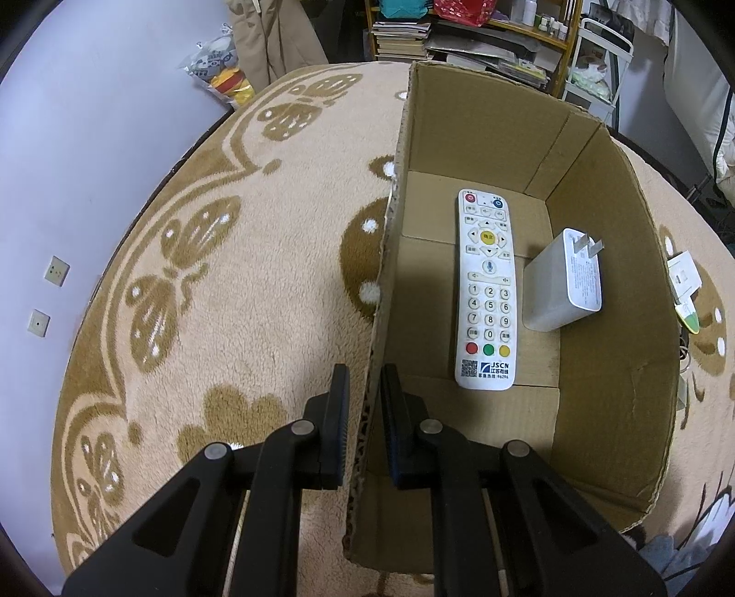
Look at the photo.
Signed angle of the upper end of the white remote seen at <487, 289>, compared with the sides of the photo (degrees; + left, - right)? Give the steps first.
Ends: upper <481, 188>; lower <481, 389>
Result: 0
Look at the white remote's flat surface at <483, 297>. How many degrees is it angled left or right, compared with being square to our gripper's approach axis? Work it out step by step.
Normal (right, down, forward): (-0.04, -0.30, -0.95)
Fingers: (-0.02, -0.26, 0.97)
Result: 4 degrees left
